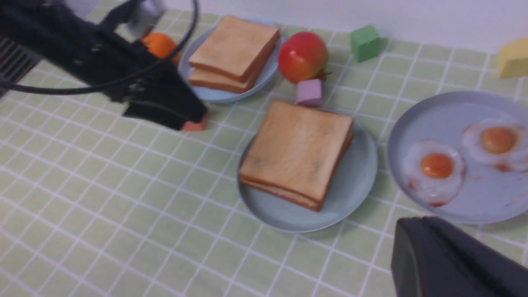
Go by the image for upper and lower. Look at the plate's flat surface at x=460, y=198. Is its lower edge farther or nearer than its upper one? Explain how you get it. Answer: Normal (right, down, forward): x=-0.21, y=-0.53, z=-0.82
Result: Nearer.
